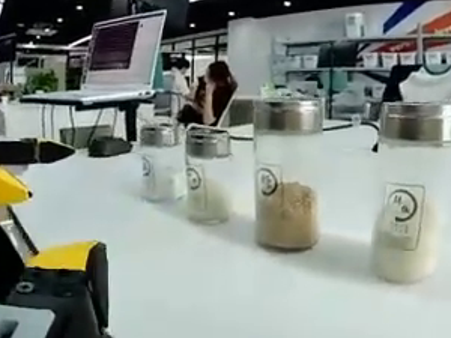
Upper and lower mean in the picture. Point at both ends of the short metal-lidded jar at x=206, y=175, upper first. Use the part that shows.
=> x=205, y=126 and x=208, y=223
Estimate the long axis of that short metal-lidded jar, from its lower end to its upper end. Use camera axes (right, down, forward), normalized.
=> (-0.01, -0.98, -0.21)
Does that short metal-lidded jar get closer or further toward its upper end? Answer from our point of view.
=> closer
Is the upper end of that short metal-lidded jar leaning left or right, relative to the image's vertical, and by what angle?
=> left by 2 degrees
